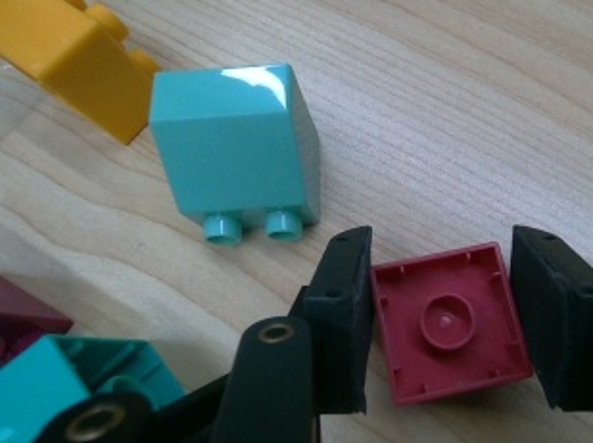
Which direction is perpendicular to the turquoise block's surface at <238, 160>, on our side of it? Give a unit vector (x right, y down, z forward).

(-0.15, 0.47, -0.87)

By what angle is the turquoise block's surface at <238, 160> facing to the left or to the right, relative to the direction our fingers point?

right by 4 degrees

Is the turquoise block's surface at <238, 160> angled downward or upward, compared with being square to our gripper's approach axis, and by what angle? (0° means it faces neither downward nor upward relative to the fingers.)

down by 11 degrees

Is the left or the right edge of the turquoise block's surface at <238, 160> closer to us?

right

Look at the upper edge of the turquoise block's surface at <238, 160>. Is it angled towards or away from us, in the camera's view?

towards

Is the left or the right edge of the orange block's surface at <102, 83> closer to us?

left

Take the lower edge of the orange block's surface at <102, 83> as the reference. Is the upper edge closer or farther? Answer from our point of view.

closer

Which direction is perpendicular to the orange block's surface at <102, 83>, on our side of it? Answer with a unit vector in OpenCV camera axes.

(0.74, 0.53, -0.41)

